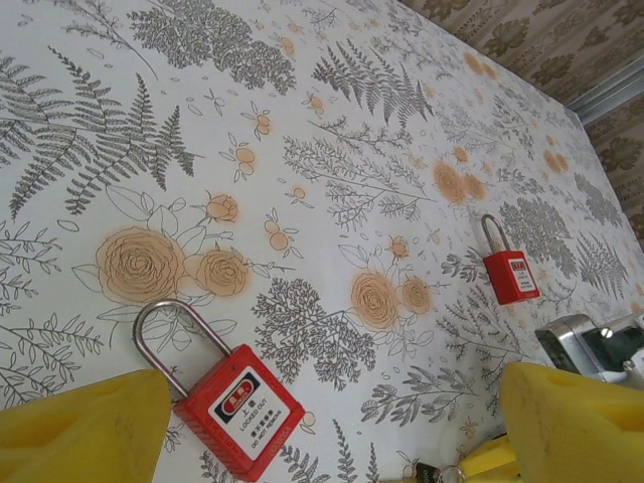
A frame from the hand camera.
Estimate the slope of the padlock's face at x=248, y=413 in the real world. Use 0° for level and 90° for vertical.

0°.

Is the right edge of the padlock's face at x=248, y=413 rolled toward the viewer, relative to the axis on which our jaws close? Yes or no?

No.

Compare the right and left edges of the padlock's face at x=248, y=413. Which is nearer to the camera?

The left edge.

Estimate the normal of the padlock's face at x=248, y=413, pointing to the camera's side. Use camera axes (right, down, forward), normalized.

[0.54, -0.39, -0.75]

